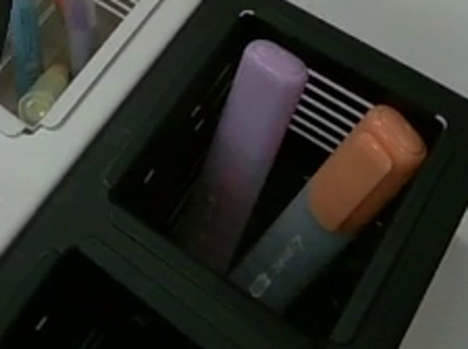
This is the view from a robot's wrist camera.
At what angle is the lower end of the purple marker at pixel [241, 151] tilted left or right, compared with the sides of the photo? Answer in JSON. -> {"direction": "left", "degrees": 23}
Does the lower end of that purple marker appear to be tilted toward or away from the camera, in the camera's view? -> away
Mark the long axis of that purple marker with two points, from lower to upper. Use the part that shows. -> [195, 261] and [284, 48]
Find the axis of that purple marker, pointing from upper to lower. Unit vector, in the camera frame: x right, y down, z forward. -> x=-0.29, y=0.66, z=0.69
